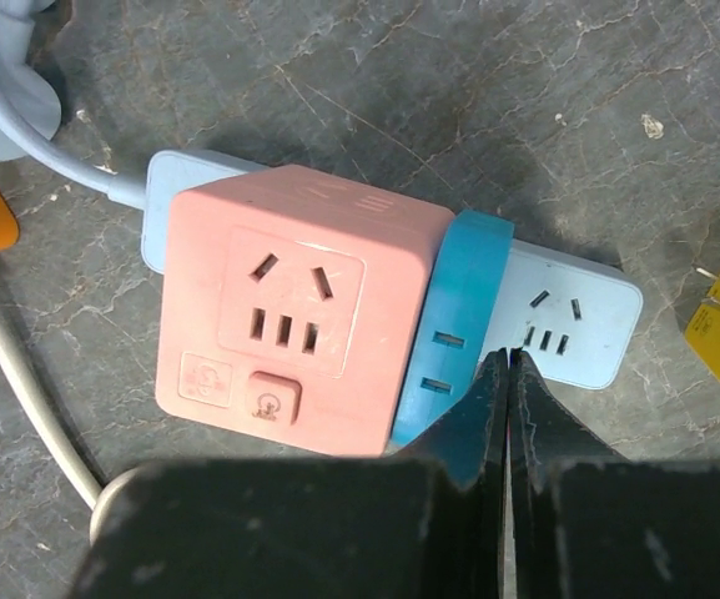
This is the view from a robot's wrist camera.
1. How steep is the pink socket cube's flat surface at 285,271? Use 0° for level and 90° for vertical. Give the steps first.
Normal (right, down, forward): [-0.29, 0.32, -0.90]
Up: [-0.24, 0.30, -0.92]
Result: 3 deg
